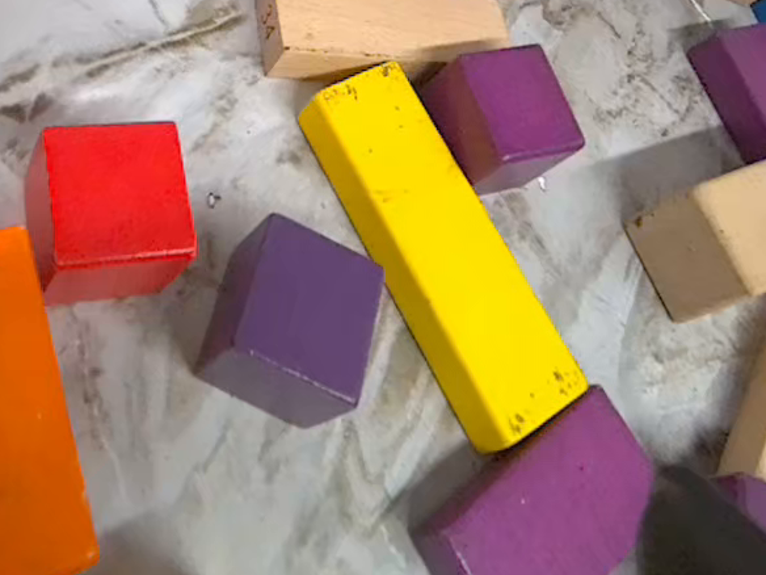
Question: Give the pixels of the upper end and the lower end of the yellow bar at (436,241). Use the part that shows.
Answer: (347,75) and (537,430)

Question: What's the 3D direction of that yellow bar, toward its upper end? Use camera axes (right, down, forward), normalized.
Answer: (-0.47, -0.88, -0.04)

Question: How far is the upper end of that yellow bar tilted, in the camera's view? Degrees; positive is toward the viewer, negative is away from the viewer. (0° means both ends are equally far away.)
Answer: 2

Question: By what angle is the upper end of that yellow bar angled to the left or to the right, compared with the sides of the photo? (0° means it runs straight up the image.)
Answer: 28 deg to the left

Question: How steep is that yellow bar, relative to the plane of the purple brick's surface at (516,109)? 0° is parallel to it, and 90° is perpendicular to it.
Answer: 4 deg

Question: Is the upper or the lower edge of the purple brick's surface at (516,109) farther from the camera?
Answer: The upper edge

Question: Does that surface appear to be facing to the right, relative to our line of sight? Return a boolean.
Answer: True

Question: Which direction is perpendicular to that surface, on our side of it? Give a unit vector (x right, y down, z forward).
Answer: (0.43, -0.27, -0.86)

